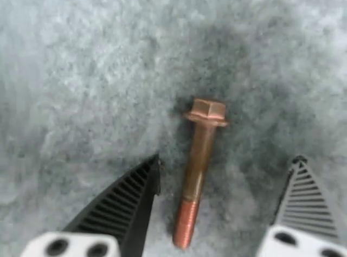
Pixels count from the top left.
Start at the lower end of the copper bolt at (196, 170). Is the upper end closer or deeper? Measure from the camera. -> closer
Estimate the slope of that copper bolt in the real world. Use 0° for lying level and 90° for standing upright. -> 2 degrees
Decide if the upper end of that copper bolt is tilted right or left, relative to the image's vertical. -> right
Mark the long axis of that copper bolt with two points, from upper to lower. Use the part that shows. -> (211, 100) and (180, 248)
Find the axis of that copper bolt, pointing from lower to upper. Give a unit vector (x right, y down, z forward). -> x=0.18, y=-0.96, z=-0.21
